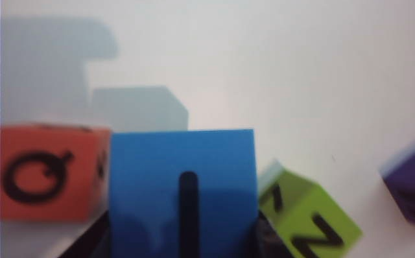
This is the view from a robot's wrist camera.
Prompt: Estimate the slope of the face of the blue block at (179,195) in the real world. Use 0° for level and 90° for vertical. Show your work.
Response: Normal (right, down, forward): [0.03, -0.04, -1.00]
Up: [0.19, 0.06, -0.98]
Result: 11 degrees.

